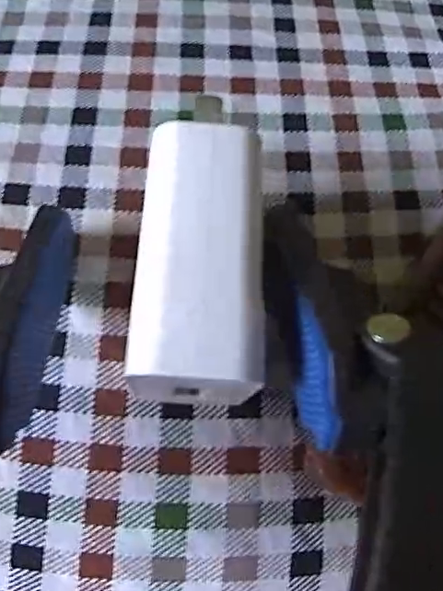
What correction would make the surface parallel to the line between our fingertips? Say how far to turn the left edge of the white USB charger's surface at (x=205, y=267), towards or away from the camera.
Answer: turn it 3° towards the camera
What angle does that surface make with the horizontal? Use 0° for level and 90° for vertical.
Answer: 3°
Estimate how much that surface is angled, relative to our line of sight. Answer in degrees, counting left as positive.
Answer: -1
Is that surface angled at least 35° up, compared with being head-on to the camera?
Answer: no
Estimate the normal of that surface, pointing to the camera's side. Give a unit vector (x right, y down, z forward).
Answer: (0.05, -0.24, -0.97)
